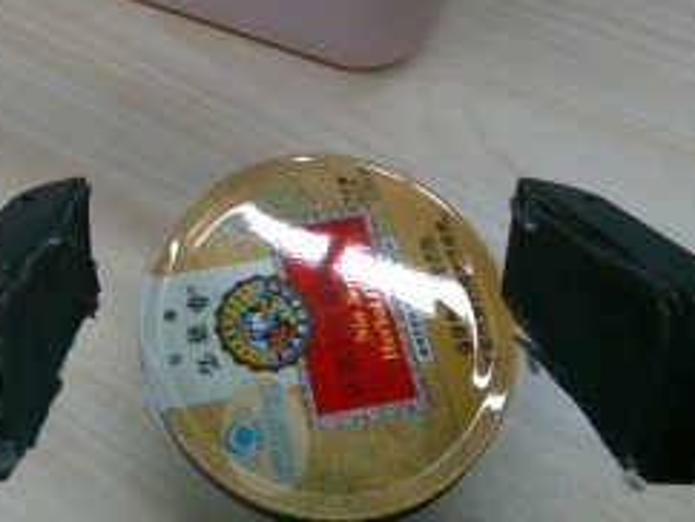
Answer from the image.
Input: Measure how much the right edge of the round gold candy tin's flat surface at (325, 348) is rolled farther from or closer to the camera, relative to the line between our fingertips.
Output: 2° closer
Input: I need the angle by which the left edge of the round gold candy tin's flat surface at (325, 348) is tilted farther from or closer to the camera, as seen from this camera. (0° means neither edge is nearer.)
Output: 5° closer
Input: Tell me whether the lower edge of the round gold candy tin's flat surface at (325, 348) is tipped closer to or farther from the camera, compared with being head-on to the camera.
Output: Closer
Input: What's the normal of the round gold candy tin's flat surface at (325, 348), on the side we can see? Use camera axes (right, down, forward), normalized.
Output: (0.12, -0.36, -0.93)
